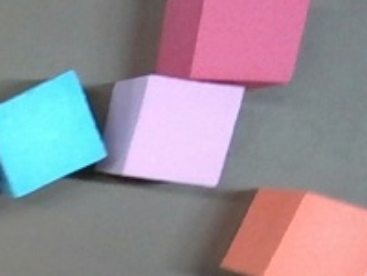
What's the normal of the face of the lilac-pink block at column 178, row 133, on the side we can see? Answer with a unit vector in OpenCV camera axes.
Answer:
[0.38, 0.03, -0.92]
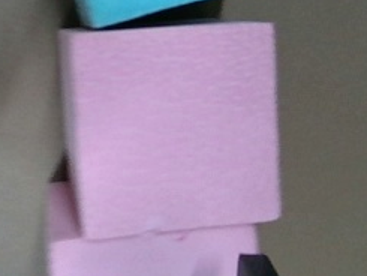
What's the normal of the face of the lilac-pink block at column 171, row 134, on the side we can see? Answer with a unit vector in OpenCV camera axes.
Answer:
[0.25, 0.20, -0.95]
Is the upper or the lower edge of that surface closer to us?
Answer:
the upper edge
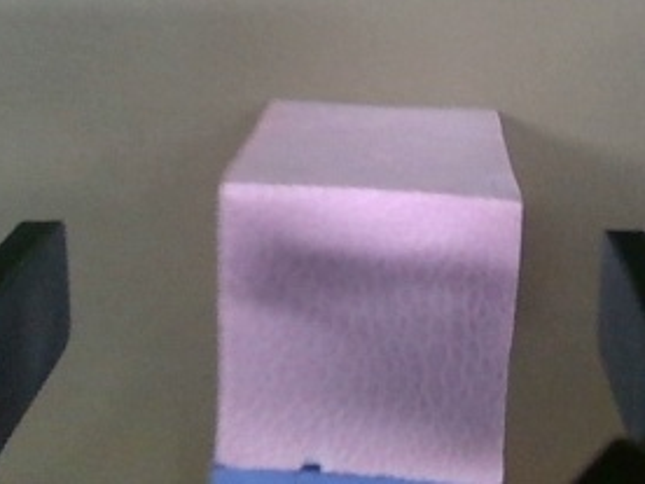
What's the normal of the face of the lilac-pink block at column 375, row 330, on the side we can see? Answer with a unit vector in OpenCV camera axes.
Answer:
[-0.12, 0.37, -0.92]
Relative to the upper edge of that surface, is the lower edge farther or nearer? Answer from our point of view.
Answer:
farther
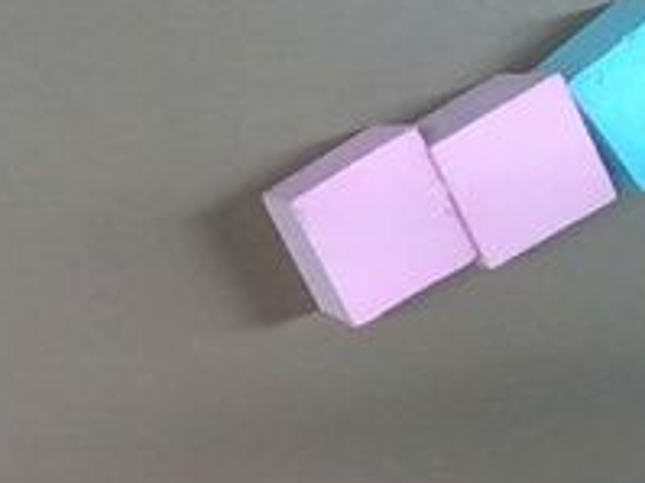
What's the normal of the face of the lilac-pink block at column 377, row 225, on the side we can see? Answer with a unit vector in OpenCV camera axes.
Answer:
[0.27, 0.09, -0.96]
